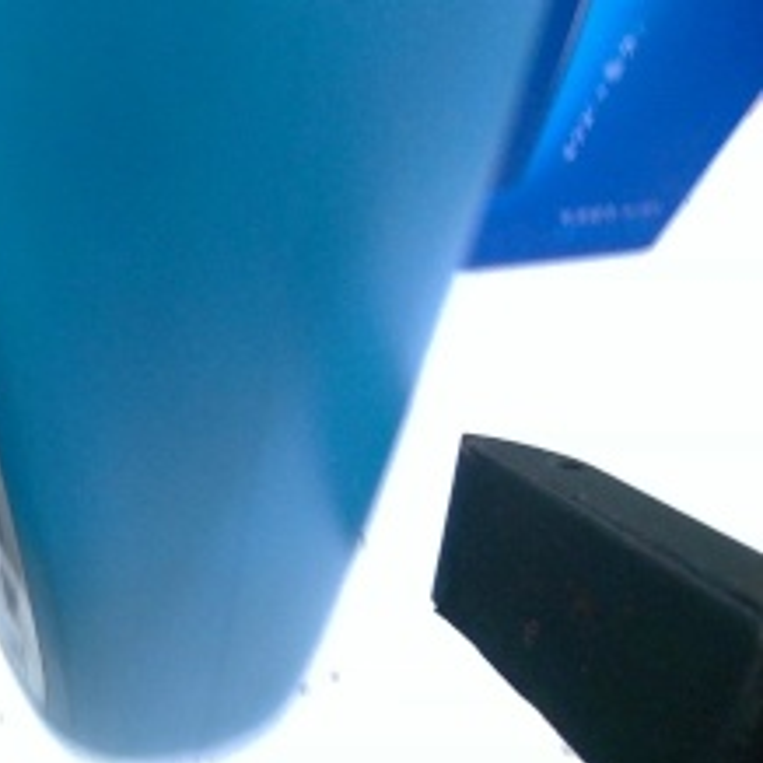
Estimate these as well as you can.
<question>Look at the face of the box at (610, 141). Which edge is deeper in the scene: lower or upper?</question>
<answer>Lower</answer>
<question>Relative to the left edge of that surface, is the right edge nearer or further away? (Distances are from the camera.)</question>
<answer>Further away</answer>
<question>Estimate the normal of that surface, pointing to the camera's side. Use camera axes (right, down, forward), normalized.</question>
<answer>[0.36, 0.73, -0.58]</answer>
